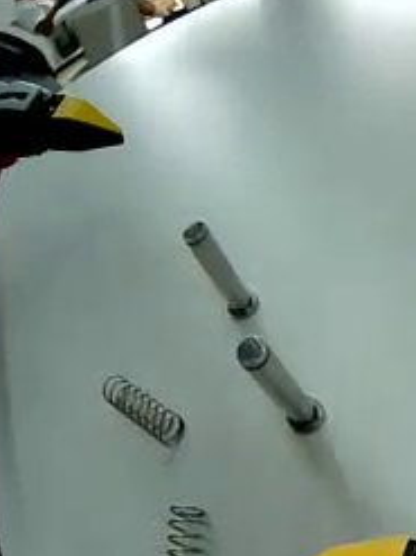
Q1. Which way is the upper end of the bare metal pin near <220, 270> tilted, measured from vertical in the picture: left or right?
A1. Left

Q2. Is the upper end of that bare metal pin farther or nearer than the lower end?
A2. Nearer

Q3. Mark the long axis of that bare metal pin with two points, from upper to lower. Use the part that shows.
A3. <190, 224> and <251, 315>

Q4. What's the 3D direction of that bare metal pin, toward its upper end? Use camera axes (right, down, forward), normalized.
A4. (-0.44, -0.59, -0.68)

